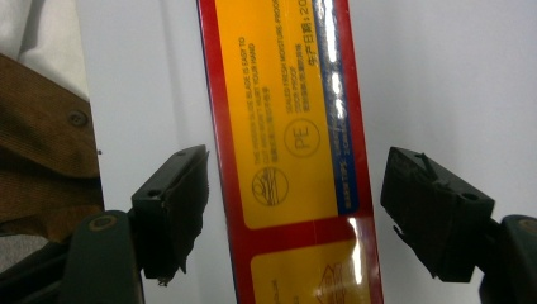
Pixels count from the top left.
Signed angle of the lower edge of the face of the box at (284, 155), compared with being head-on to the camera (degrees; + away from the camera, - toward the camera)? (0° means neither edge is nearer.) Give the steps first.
Normal (right, down, forward): x=0.06, y=0.03, z=-1.00
Result: 2
